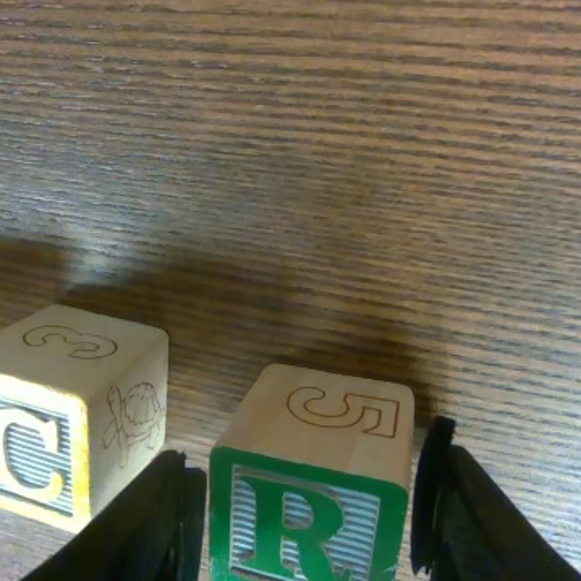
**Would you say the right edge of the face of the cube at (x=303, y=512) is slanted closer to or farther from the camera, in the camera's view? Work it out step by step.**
Normal (right, down, forward): (-0.19, 0.21, -0.96)
Result: Closer to the camera.

